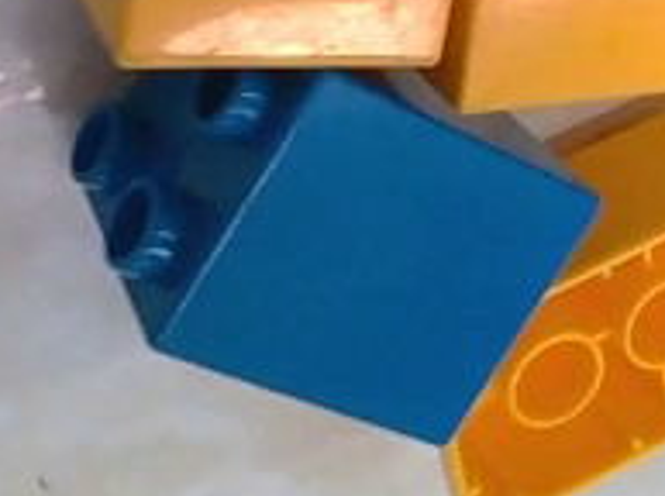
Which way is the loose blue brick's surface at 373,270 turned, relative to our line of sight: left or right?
Right
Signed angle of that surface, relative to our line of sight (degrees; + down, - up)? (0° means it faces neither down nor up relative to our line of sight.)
36
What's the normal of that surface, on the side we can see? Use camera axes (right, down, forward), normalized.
[0.37, 0.53, -0.76]
